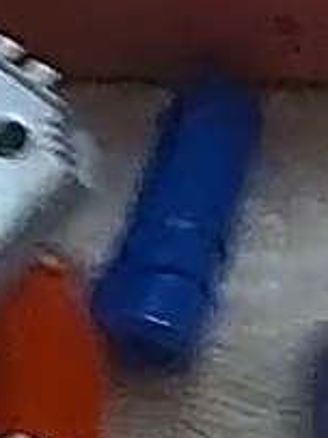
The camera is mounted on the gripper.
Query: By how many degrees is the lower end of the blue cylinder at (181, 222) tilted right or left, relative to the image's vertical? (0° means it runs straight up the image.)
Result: 18° left.
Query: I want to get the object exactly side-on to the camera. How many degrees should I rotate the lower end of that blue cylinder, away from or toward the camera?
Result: Turn it 40° away from the camera.
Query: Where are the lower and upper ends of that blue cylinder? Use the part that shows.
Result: (135, 367) and (226, 77)
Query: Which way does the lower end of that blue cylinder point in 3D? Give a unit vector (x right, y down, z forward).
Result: x=-0.24, y=0.73, z=-0.64
